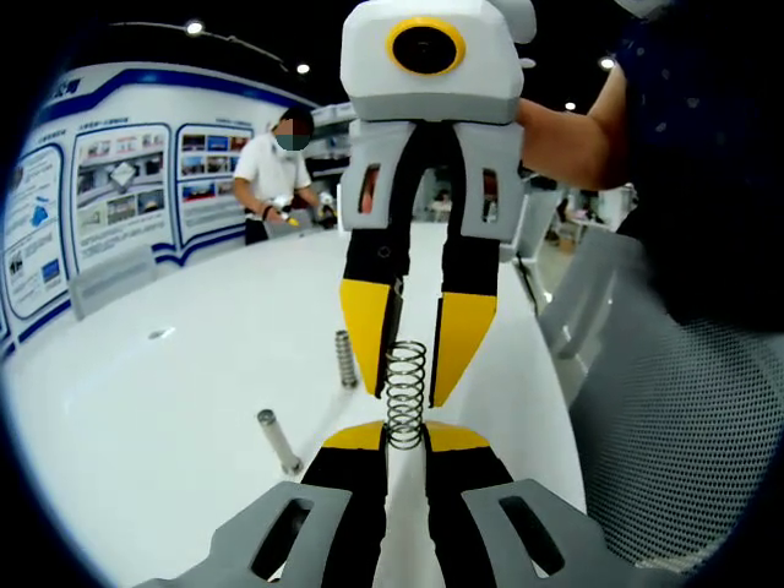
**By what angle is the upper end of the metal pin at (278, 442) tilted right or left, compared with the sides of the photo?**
28° left

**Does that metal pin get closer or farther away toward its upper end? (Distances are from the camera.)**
closer

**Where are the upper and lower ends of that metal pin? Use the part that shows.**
(263, 410) and (296, 473)

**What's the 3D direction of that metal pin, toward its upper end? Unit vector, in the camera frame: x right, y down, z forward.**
[-0.02, -0.93, -0.36]

